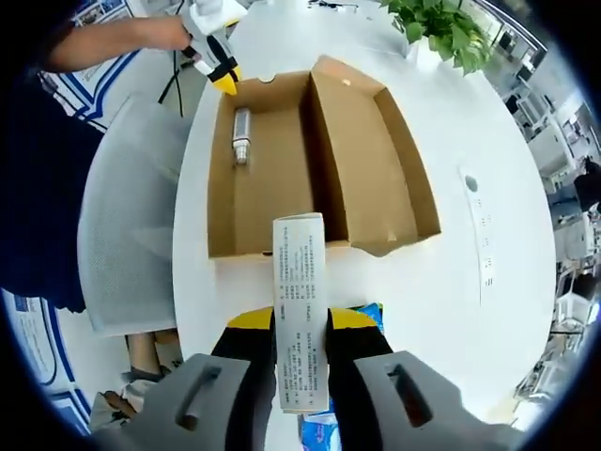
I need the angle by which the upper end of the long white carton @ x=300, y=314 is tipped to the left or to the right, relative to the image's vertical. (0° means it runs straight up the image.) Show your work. Ends: upper x=298, y=213; lower x=302, y=412
Result: to the left by 1°
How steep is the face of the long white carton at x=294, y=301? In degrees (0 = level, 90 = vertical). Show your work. Normal (right, down, forward): [-0.10, -0.33, -0.94]
Up: [-0.04, -0.22, -0.97]
Result: 7°
